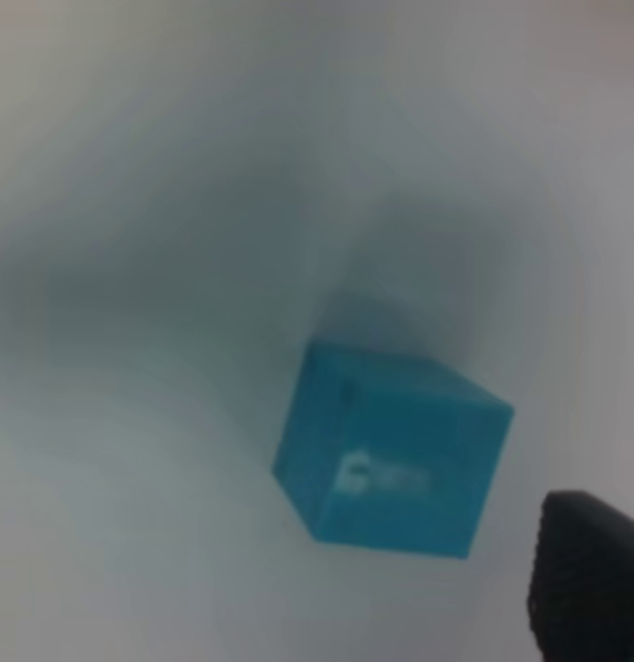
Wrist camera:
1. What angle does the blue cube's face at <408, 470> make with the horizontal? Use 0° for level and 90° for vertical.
3 deg
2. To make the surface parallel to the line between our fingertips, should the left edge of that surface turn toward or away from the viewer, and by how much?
turn it 5 deg away from the viewer
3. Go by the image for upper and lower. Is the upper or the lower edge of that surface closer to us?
the upper edge
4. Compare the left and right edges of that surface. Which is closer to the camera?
the left edge
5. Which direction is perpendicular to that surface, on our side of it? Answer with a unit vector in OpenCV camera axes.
(0.26, 0.21, -0.94)
